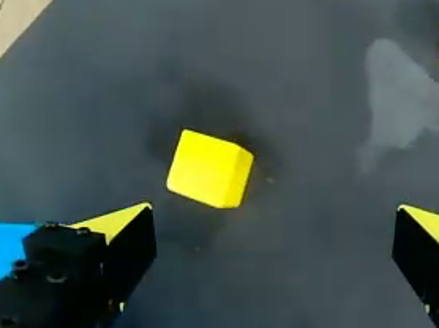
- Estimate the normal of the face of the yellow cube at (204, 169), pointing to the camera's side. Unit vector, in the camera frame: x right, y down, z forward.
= (-0.28, -0.06, -0.96)
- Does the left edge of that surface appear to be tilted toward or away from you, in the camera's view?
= away
